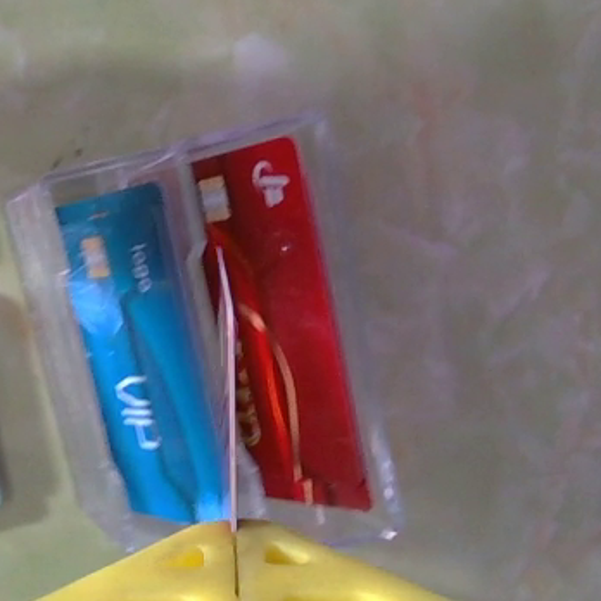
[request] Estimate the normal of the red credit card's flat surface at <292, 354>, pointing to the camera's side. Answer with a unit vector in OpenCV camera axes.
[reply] [-0.40, 0.27, -0.87]
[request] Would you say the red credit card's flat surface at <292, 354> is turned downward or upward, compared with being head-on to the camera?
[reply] down
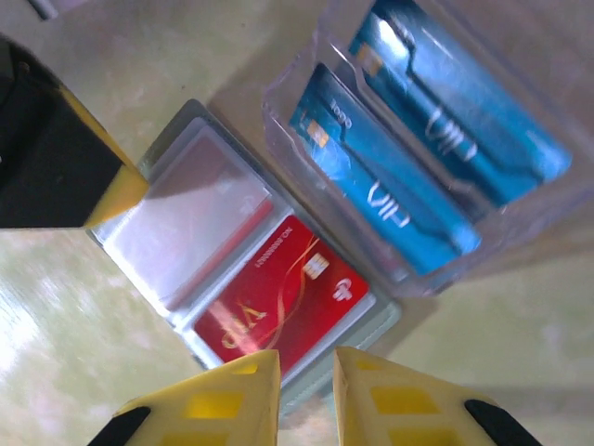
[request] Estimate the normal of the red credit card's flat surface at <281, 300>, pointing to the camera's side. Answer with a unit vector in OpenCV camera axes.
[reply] [-0.27, 0.02, -0.96]
